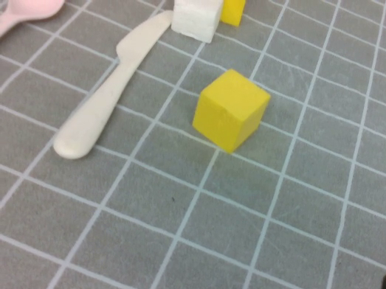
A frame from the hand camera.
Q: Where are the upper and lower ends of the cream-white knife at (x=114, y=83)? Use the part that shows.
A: (x=164, y=5) and (x=65, y=159)
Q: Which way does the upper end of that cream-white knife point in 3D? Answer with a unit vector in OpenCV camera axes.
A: x=0.27, y=-0.68, z=0.68
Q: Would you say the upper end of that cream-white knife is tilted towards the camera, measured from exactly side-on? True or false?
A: false
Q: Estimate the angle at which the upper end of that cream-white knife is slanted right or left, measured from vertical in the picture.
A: right by 33°
